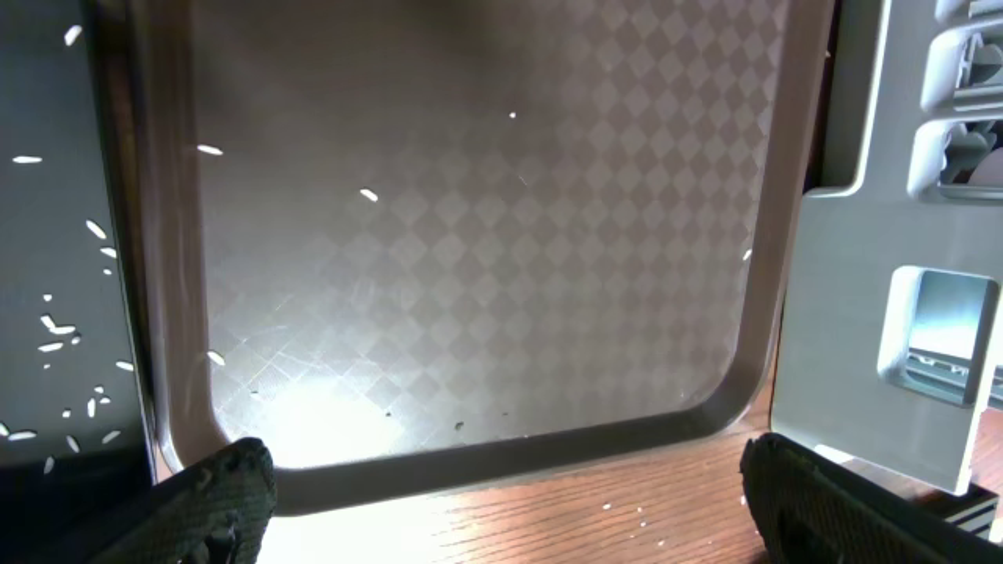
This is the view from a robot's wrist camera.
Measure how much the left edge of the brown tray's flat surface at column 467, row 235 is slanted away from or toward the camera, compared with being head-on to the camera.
20° toward the camera
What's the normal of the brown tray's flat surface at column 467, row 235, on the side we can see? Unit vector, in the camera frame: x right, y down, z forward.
x=0.40, y=0.20, z=-0.89
